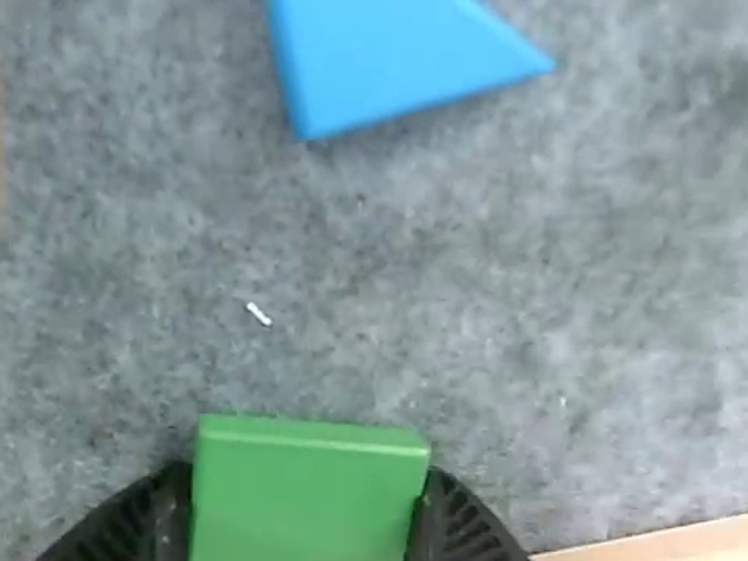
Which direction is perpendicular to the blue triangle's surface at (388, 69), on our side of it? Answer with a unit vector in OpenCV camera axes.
(0.20, 0.27, -0.94)
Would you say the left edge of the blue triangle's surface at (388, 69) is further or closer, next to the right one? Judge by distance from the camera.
Closer
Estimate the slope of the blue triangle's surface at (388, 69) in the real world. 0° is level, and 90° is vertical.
4°
